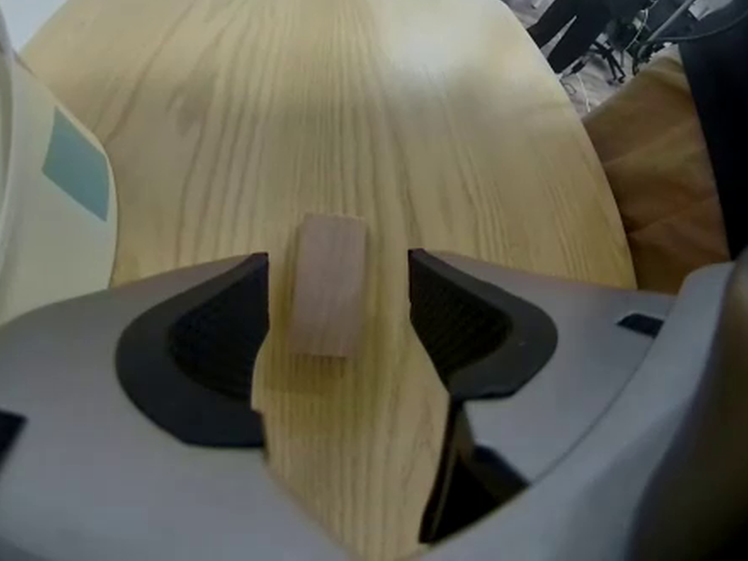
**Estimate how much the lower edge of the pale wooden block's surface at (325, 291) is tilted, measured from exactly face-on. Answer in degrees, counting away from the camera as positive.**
3

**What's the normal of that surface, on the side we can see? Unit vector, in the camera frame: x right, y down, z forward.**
(0.23, 0.00, -0.97)

